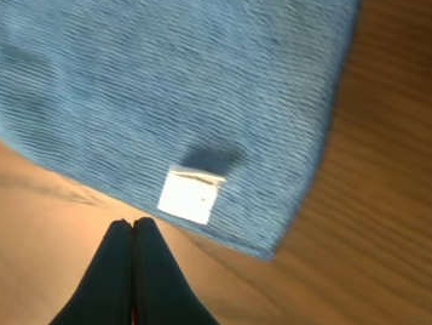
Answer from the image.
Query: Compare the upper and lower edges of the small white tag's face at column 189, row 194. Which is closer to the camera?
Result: the upper edge
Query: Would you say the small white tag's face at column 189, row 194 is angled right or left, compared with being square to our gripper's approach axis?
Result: left
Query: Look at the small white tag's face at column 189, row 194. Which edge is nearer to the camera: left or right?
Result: the right edge
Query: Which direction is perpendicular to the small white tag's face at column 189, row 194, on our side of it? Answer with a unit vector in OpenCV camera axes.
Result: x=-0.14, y=0.30, z=-0.94
